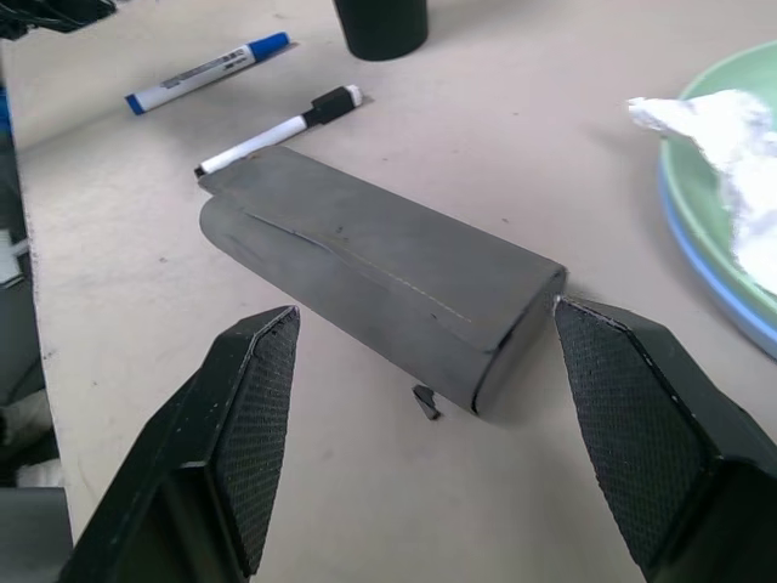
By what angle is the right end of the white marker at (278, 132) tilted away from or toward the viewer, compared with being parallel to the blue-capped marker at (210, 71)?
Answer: Away from the viewer by 3°
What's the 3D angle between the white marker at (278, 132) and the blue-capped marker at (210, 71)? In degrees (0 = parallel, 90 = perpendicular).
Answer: 3°
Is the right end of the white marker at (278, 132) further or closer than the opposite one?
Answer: Further
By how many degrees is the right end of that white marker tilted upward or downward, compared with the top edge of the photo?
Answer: Upward by 26°
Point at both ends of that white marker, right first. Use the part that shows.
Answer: (361, 93) and (195, 173)
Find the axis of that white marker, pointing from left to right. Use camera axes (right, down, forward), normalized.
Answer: x=0.84, y=-0.49, z=0.21
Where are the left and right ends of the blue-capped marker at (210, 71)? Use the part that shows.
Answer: (130, 107) and (288, 38)
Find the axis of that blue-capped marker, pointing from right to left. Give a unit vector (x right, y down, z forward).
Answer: x=-0.86, y=0.47, z=-0.17
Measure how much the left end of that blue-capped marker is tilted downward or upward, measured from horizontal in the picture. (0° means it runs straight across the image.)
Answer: Downward by 24°
